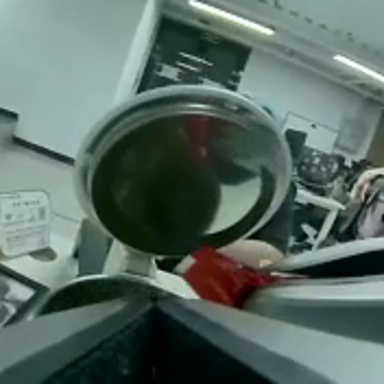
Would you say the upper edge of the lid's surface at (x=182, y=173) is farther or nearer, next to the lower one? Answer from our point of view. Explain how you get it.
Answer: Normal (right, down, forward): x=0.08, y=0.62, z=-0.78
Result: nearer
